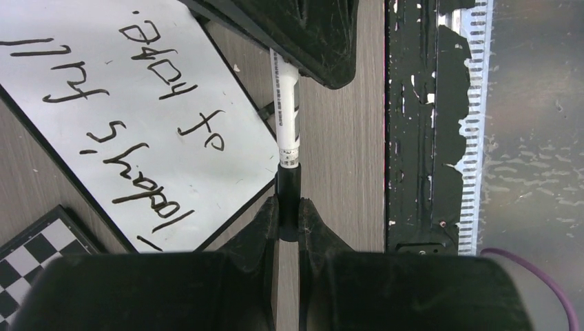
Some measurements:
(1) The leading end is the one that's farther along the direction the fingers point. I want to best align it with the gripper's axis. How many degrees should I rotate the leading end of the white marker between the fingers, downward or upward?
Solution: turn it 72 degrees downward
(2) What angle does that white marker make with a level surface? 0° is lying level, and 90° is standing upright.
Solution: 20 degrees
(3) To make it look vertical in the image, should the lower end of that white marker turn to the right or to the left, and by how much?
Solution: turn it 3 degrees to the left
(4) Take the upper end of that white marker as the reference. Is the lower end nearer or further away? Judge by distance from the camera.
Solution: further away
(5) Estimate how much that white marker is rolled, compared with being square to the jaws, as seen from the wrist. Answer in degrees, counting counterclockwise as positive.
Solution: 3
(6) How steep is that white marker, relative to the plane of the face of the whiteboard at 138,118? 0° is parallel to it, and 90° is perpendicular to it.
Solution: 35 degrees
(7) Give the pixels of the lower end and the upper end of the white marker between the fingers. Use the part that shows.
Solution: 289,168 and 283,48
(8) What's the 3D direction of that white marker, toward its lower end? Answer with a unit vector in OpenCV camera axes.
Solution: (0.04, 0.85, 0.52)
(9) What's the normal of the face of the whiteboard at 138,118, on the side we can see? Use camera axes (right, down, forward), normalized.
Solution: (0.65, -0.28, -0.71)
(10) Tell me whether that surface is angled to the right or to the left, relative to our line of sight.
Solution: to the right
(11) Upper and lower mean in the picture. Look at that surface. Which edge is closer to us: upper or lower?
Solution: the lower edge
